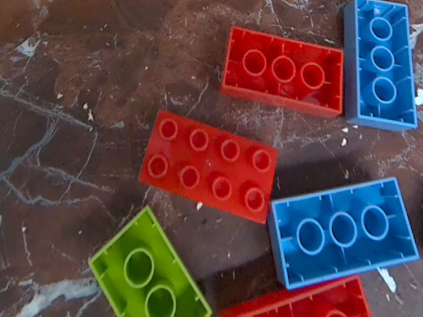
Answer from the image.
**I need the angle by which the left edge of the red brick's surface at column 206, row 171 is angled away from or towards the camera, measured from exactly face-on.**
towards by 5°

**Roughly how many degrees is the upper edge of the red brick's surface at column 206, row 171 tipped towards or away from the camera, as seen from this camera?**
away by 4°

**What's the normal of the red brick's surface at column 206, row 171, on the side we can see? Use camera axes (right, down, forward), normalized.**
[0.10, -0.09, -0.99]

